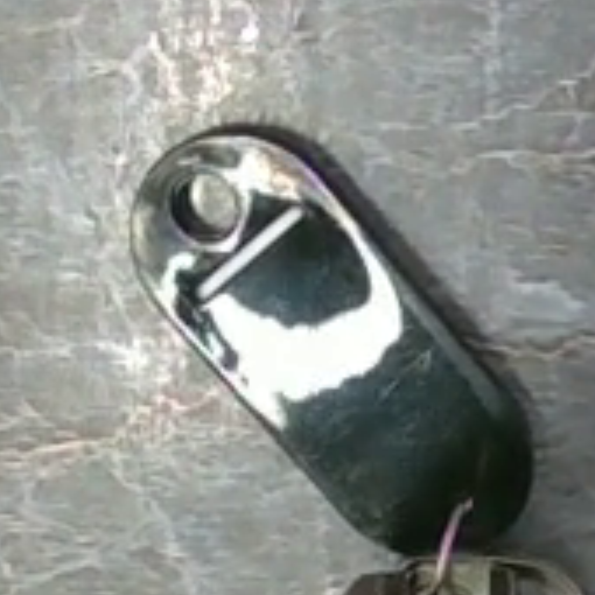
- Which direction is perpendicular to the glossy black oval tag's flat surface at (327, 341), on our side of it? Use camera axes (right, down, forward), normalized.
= x=-0.29, y=0.27, z=-0.92
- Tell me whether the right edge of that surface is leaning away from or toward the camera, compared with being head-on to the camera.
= toward
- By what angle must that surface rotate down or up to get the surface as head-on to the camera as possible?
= turn it up by 18 degrees
